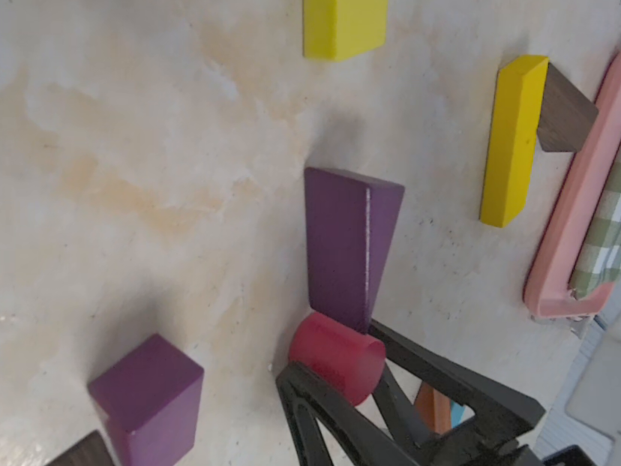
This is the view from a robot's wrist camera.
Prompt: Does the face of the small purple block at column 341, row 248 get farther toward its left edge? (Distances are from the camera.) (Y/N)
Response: Y

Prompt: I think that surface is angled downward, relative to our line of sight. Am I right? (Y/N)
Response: Y

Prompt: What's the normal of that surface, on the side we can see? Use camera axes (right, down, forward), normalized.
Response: (-0.60, 0.41, -0.69)

